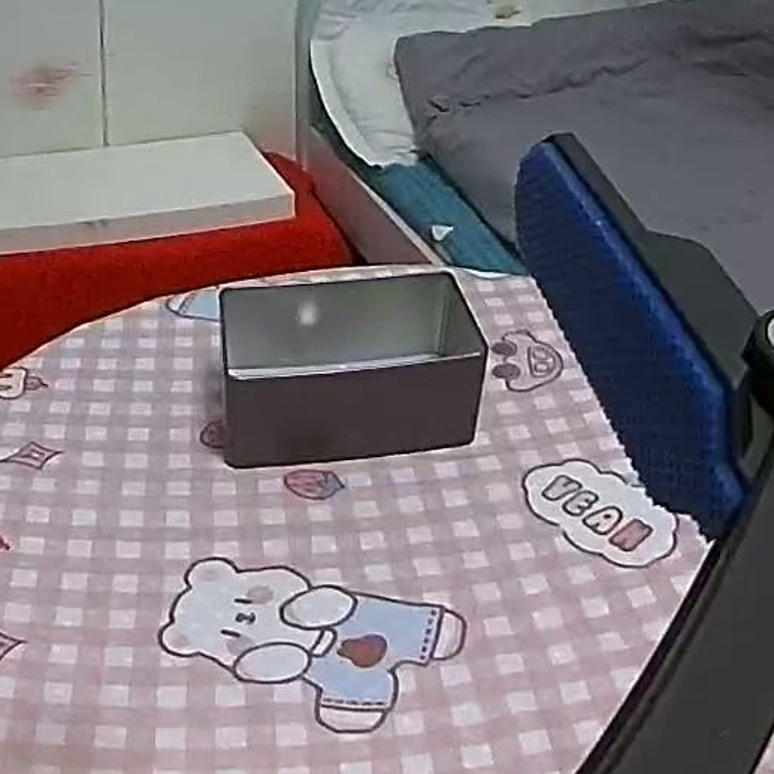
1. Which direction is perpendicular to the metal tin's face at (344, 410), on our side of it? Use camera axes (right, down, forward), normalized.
(0.20, 0.60, -0.77)
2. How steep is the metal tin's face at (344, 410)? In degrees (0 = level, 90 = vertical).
89 deg.
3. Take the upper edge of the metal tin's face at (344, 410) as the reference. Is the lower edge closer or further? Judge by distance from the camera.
Further.
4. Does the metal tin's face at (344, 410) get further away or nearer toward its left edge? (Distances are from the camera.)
Nearer.
